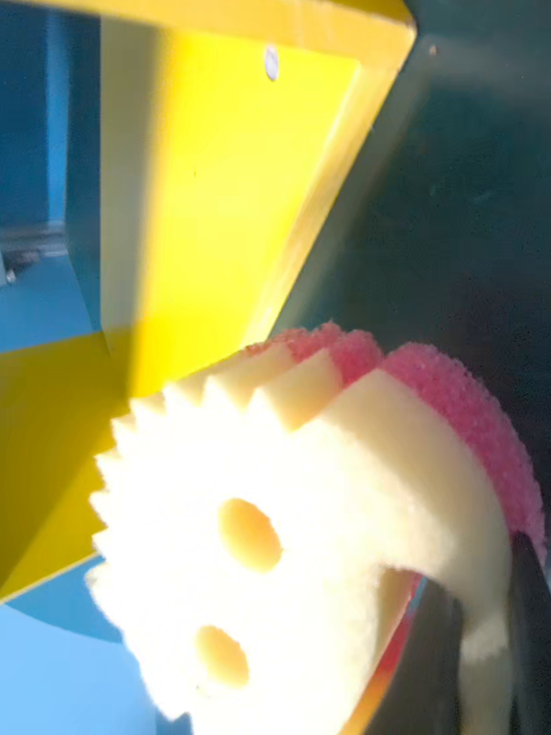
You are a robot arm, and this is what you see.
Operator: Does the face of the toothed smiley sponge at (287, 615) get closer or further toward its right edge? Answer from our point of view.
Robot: closer
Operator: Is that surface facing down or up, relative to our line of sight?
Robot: down
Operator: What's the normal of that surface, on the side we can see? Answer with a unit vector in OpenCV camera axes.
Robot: [-0.68, 0.31, -0.66]
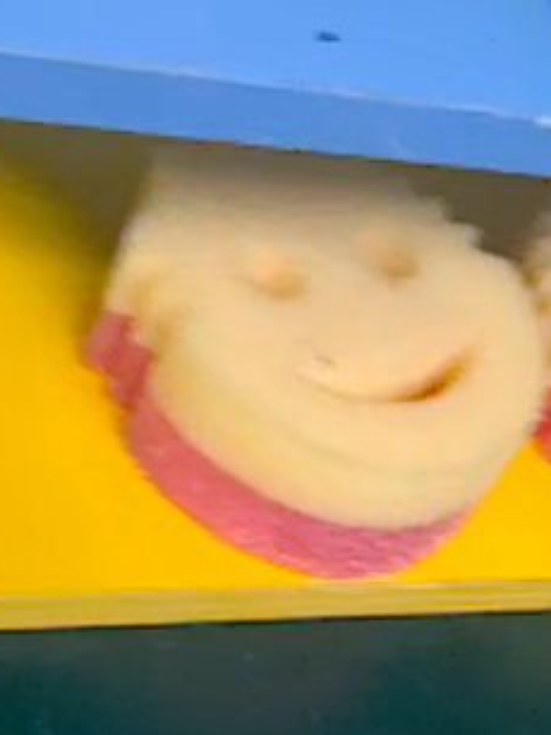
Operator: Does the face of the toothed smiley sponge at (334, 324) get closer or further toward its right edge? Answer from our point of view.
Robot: further
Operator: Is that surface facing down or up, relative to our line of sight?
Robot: up
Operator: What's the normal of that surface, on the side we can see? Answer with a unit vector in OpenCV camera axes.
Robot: [0.36, -0.55, -0.75]
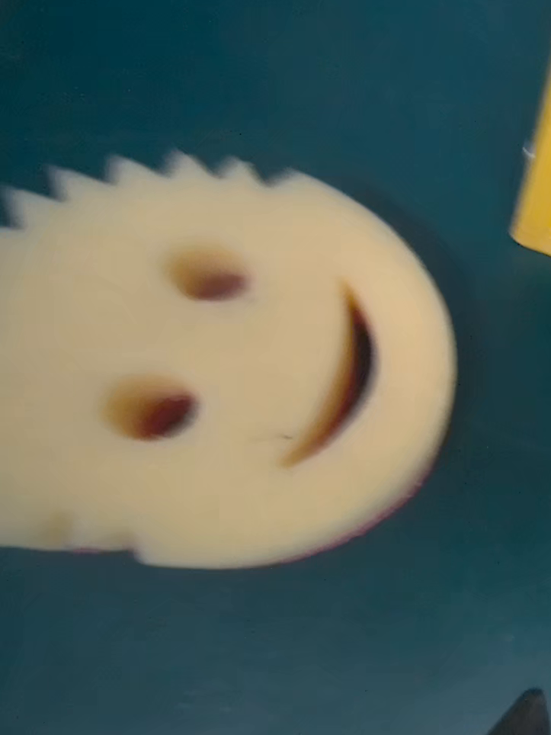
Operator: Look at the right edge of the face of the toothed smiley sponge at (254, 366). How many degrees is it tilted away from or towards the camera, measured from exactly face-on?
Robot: towards by 7°
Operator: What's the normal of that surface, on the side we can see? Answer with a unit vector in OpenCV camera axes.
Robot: [-0.10, -0.27, -0.96]
